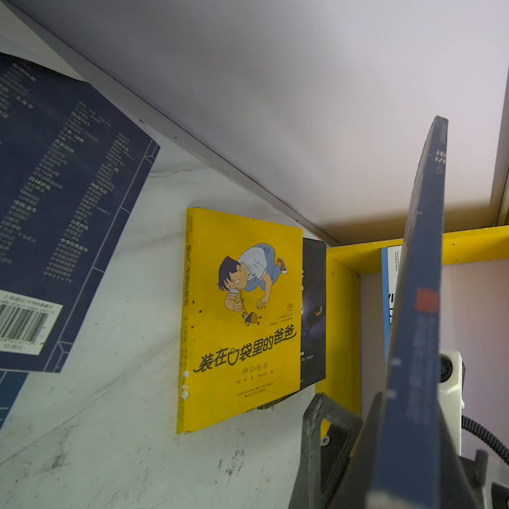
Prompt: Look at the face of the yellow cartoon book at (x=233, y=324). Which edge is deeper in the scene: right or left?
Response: The right edge.

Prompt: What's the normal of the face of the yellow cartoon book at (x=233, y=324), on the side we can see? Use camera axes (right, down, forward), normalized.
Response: x=0.57, y=-0.12, z=-0.81

